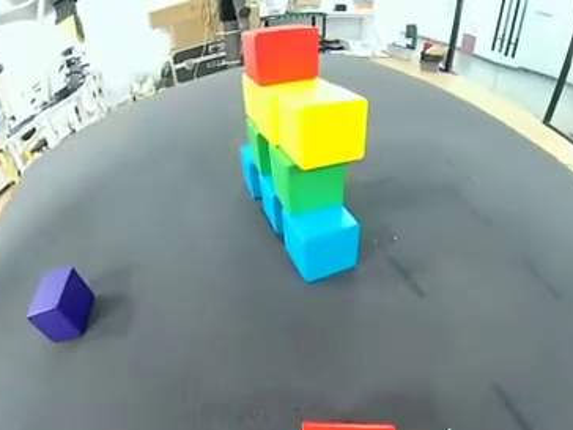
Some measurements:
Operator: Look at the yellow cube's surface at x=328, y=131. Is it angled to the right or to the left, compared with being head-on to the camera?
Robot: Right.
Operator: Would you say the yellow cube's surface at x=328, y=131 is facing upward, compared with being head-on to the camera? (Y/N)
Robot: N
